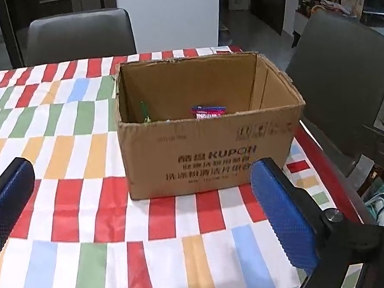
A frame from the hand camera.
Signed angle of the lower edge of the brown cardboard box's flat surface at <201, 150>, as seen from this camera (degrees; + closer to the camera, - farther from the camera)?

-48

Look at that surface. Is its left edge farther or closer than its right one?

Closer.

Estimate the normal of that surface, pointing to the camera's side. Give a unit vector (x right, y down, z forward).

(0.19, 0.71, -0.68)

